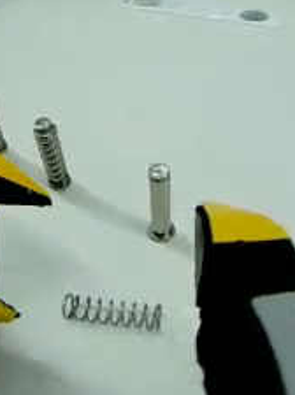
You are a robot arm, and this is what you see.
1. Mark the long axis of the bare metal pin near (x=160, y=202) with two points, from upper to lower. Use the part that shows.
(x=159, y=163) and (x=160, y=241)
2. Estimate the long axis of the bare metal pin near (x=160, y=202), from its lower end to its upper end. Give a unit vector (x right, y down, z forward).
x=-0.04, y=-0.64, z=-0.77
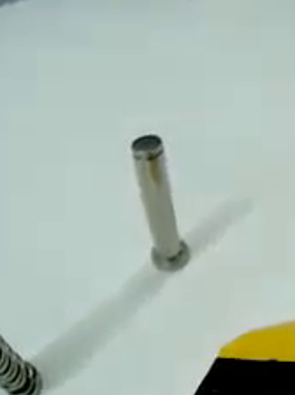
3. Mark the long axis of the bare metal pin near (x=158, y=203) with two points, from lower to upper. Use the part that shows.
(x=174, y=270) and (x=145, y=135)
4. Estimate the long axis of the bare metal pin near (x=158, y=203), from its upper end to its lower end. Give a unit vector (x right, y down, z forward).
x=0.17, y=0.75, z=0.64
